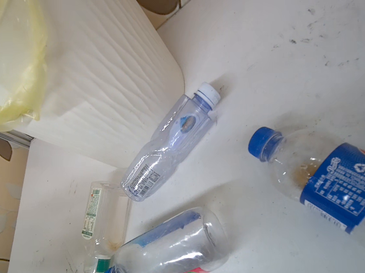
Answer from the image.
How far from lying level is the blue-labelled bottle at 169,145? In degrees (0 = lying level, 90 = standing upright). 3 deg.
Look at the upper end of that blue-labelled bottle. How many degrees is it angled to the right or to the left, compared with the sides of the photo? 38 deg to the right.
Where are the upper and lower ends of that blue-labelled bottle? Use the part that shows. 214,88 and 129,196
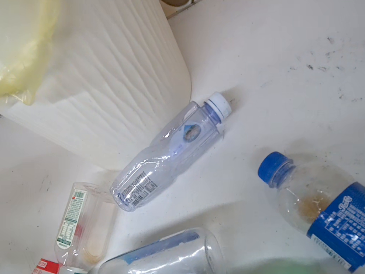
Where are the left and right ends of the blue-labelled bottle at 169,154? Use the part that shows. 118,205 and 226,100
